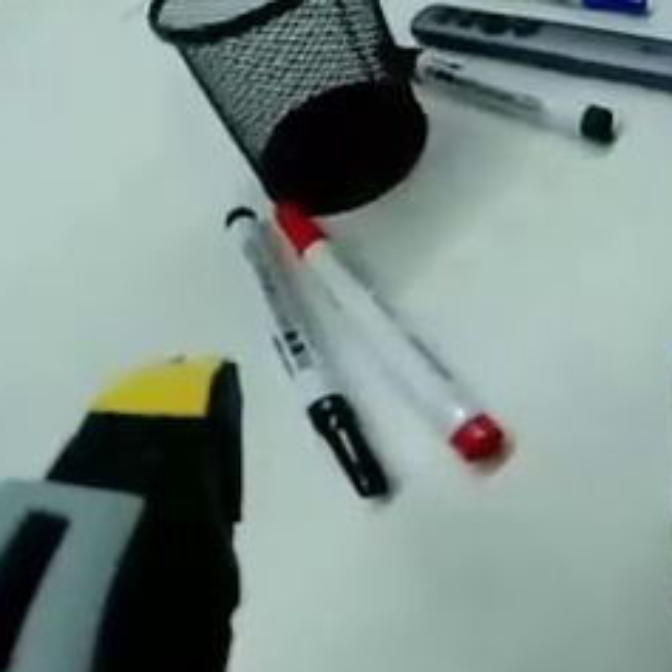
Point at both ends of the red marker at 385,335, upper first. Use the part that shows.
280,204 and 498,457

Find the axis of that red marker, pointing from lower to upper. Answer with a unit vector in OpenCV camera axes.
x=-0.47, y=-0.65, z=0.60

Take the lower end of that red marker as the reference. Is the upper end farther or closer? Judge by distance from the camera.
Farther

